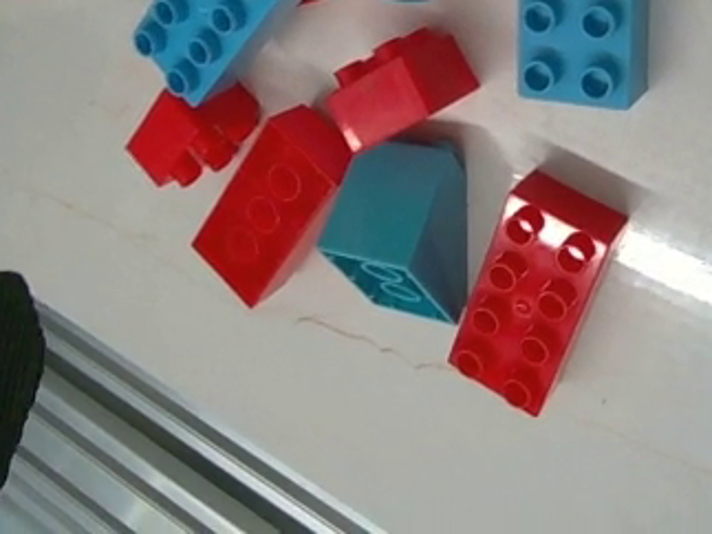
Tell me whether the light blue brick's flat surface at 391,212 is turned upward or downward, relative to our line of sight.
Upward
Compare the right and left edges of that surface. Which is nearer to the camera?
The right edge
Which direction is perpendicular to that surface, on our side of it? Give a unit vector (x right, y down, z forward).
x=-0.38, y=-0.40, z=-0.83
